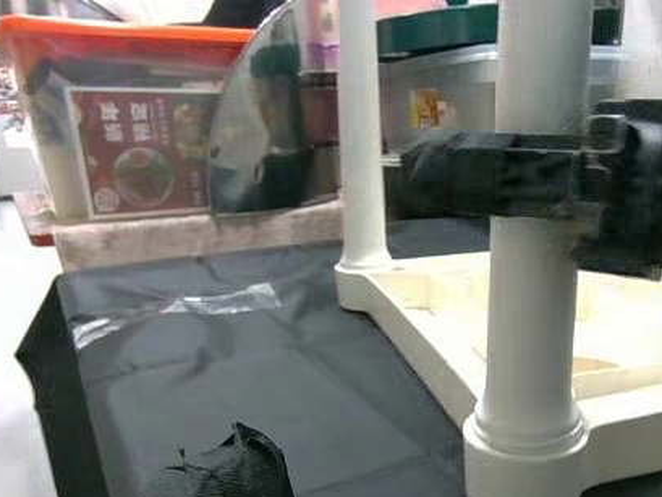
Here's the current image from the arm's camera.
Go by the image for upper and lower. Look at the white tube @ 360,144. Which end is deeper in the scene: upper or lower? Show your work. Ends: lower 366,270; upper 353,0
Axis, upper to lower (right, down, forward): x=0.05, y=0.95, z=0.30
Result: the lower end
